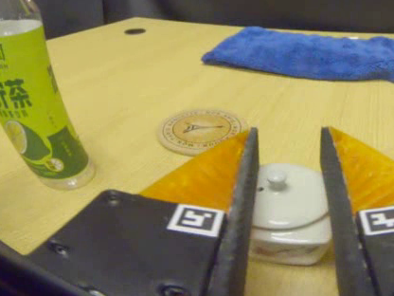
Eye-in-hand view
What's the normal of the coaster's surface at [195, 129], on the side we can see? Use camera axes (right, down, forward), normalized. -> (-0.16, -0.79, -0.60)
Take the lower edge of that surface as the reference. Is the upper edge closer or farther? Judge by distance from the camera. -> farther
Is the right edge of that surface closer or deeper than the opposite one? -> closer
